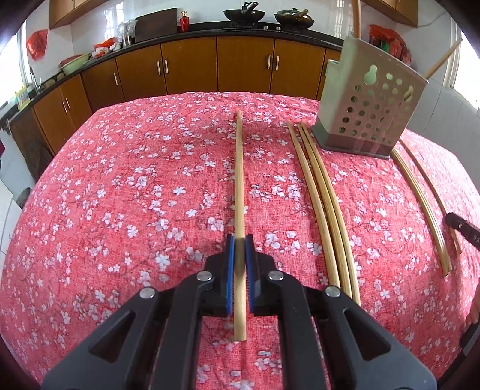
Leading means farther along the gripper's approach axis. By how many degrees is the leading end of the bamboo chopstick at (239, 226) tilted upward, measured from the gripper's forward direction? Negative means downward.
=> 36
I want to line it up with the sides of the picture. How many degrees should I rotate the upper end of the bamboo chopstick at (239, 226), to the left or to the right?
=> 0 deg.
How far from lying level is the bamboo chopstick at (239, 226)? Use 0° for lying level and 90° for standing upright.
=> 0 deg.
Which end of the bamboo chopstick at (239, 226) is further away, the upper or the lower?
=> Upper.
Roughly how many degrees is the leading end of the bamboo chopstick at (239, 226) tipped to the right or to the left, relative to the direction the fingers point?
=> 0 deg.
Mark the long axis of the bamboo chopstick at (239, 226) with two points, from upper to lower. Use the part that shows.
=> (239, 110) and (240, 340)
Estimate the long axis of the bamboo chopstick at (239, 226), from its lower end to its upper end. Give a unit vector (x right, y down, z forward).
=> (-0.01, -0.78, 0.62)
